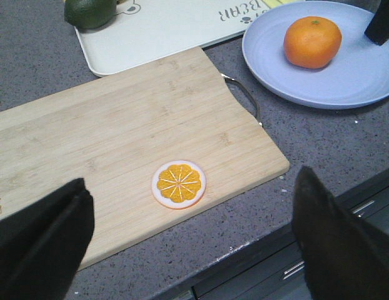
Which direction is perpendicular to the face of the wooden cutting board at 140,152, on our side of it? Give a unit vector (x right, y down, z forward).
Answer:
[-0.07, -0.56, -0.82]
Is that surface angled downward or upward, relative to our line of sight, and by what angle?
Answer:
35 degrees up
